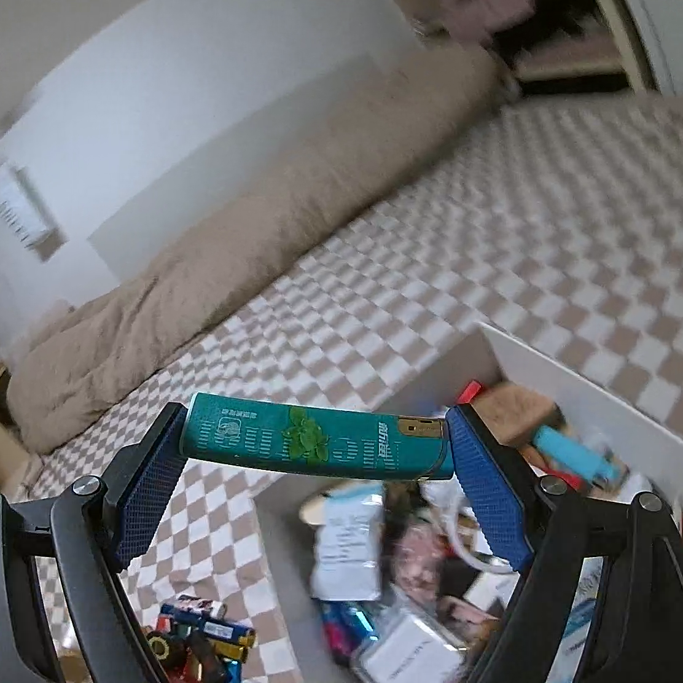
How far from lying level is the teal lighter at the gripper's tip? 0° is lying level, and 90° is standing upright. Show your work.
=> Ends: right (455, 453); left (180, 421)
Axis, left to right (right, down, forward): (0.99, 0.12, 0.06)
Up: (-0.51, -0.66, -0.55)
Result: 38°
